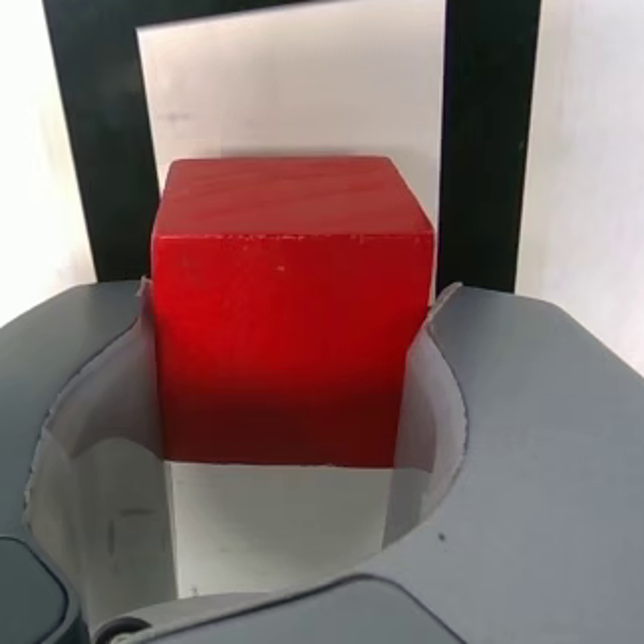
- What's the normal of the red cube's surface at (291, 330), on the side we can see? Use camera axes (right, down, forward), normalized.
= x=0.05, y=0.30, z=-0.95
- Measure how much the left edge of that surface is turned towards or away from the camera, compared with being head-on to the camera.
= 1 degree towards
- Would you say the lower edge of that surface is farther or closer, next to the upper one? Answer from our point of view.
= Farther
